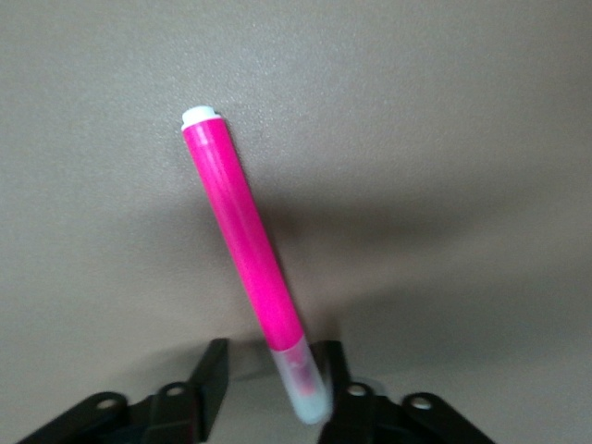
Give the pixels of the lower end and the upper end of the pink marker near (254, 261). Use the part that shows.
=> (315, 422) and (197, 106)
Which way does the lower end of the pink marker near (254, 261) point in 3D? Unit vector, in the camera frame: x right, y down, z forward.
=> (0.32, 0.93, 0.19)
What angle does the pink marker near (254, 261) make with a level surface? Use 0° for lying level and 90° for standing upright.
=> 0 degrees.
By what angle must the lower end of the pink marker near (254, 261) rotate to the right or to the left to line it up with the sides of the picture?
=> Turn it 21 degrees left.
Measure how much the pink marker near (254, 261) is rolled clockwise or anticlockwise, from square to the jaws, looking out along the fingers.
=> 17 degrees anticlockwise.
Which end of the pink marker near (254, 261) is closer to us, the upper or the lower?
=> Upper.
